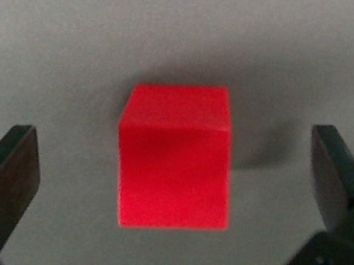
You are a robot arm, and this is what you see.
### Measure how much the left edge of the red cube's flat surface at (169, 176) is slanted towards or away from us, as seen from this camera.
Away by 4 degrees.

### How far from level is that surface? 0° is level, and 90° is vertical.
1 degree.

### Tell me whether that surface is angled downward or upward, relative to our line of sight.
Down.

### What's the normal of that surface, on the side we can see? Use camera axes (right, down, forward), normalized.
x=-0.04, y=0.39, z=-0.92

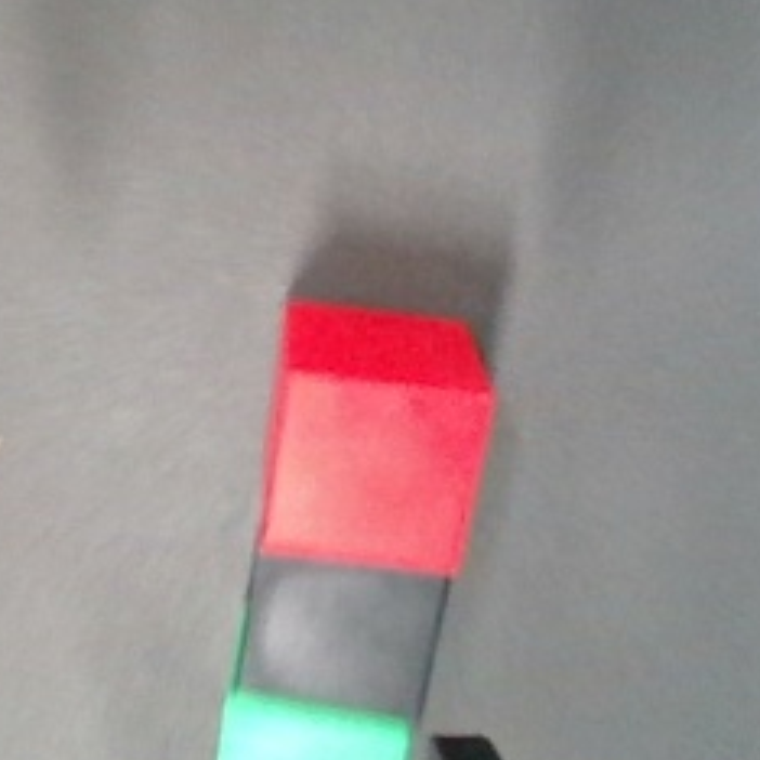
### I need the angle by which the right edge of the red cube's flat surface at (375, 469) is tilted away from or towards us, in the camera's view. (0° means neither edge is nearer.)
Away by 5 degrees.

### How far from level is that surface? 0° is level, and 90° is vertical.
3 degrees.

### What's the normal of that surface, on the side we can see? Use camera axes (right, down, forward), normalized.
x=0.08, y=0.36, z=-0.93

